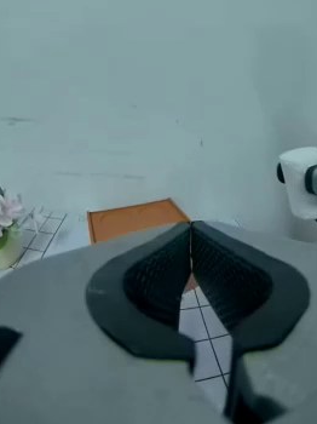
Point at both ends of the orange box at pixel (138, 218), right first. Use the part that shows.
(186, 206) and (87, 227)
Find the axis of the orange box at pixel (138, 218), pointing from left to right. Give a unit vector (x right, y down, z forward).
[0.91, -0.20, 0.37]
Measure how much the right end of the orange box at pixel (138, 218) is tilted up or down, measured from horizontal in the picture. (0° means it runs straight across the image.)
up by 12 deg
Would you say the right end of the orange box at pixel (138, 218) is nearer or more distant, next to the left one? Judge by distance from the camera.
more distant
